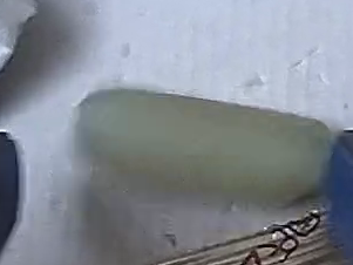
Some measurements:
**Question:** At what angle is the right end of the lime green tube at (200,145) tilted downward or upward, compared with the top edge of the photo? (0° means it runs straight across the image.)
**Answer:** down by 13°

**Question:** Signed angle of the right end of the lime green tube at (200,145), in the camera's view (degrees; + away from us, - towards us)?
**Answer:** -5

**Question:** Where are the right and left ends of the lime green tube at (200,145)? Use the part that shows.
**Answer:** (325,172) and (76,115)

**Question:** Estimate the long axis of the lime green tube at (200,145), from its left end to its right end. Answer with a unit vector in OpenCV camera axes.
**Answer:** [0.97, 0.23, -0.11]

